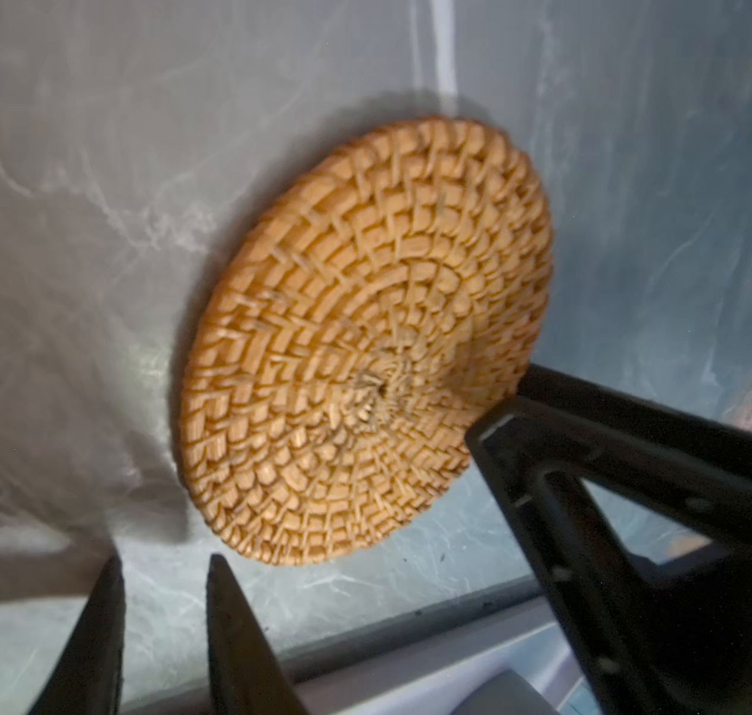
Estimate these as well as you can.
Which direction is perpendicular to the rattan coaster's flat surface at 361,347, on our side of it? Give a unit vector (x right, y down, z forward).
(0.69, 0.38, -0.61)
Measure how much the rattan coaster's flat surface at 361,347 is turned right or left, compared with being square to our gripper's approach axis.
19 deg right
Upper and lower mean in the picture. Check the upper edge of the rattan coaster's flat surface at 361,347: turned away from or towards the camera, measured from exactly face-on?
Towards
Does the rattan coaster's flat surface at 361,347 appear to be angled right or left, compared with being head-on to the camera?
Right
